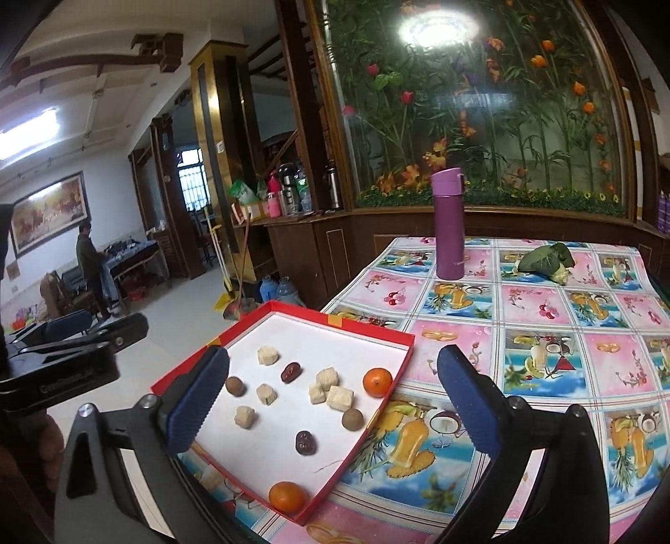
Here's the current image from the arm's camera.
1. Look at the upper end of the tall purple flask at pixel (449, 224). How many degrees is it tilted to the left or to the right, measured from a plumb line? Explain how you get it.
Ends: upper (445, 168); lower (450, 280)
Axis, lower to upper (right, down, forward): [-0.18, -0.90, -0.39]
Up: [-0.13, -0.91, -0.40]
Result: Left by 3 degrees.
